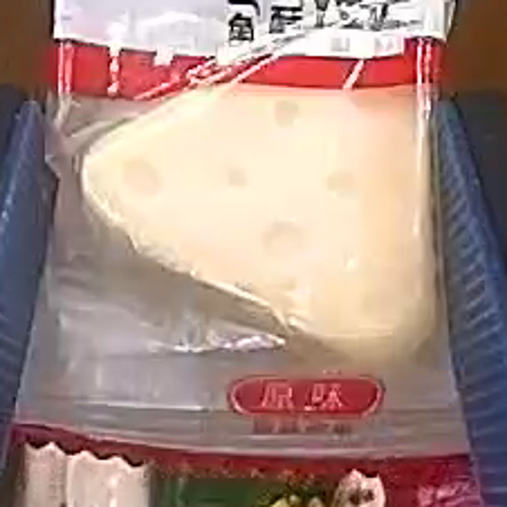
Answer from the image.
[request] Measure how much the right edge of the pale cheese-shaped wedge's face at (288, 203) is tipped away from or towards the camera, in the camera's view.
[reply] 0°
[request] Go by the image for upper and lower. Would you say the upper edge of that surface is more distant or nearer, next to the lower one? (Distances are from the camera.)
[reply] more distant
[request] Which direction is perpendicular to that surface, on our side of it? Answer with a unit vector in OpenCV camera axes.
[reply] [-0.02, -0.28, -0.96]
